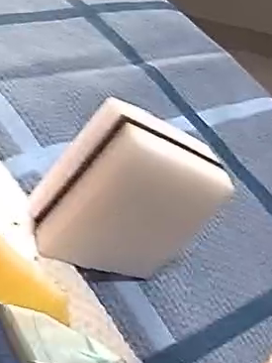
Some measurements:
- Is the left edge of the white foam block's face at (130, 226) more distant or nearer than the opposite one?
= Nearer
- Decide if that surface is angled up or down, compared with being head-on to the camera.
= Down
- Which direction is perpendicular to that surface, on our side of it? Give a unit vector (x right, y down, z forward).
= x=0.33, y=0.67, z=-0.66
